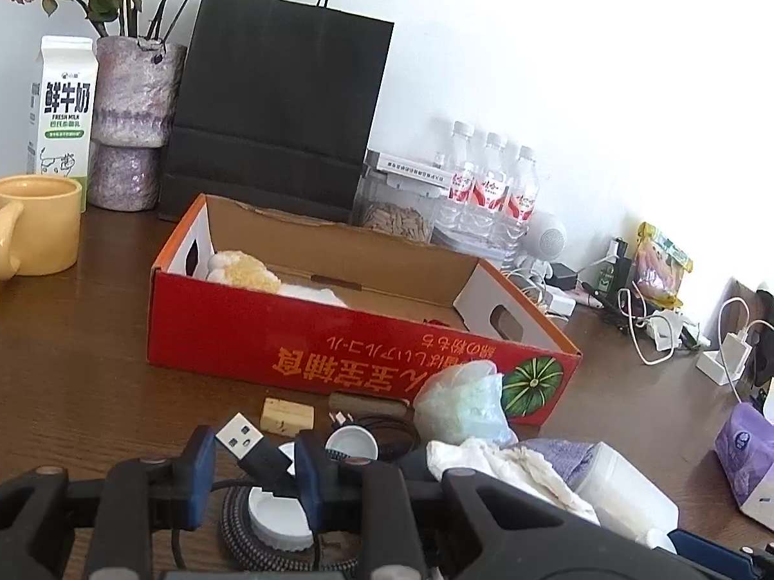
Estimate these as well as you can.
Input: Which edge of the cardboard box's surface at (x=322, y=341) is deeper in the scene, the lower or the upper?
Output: Lower.
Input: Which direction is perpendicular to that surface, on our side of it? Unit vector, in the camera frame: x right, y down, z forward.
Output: [0.19, 0.44, -0.88]
